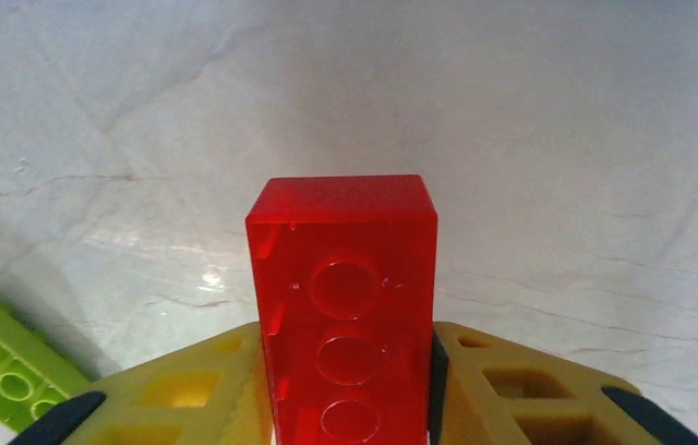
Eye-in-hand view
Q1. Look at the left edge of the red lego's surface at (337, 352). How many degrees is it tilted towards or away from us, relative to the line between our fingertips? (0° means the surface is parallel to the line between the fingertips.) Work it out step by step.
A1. Normal (right, down, forward): x=0.03, y=0.40, z=-0.92
Line between the fingertips: x=1.00, y=-0.01, z=0.00
Result: Towards us by 1°.

